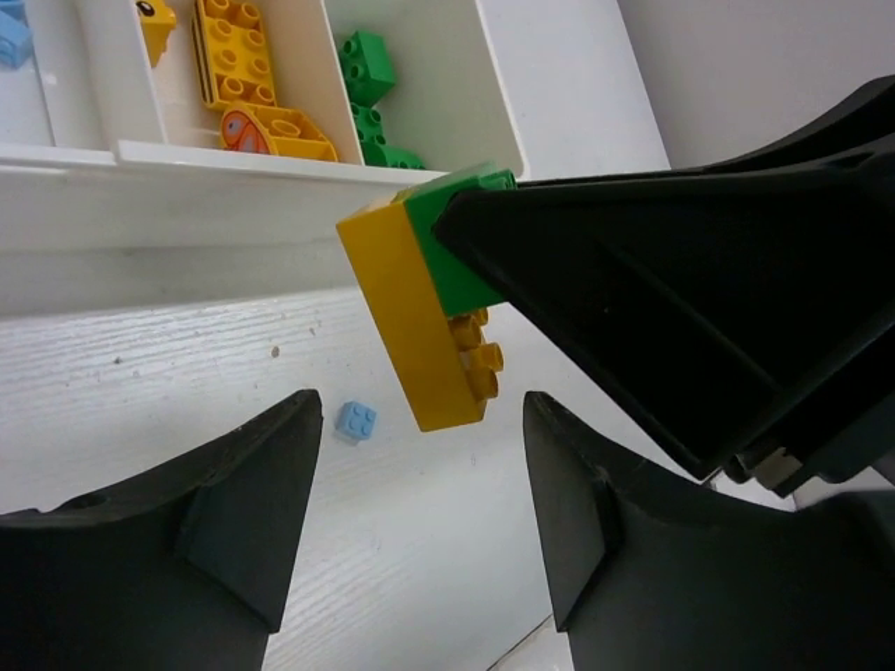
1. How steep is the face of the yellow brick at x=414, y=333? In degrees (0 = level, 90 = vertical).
66°
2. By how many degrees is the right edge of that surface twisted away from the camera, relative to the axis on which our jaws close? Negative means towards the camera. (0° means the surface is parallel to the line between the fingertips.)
-11
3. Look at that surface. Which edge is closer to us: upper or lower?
upper
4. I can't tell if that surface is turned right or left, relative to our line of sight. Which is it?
left
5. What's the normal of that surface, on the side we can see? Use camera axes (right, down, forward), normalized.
x=-0.19, y=0.44, z=-0.88
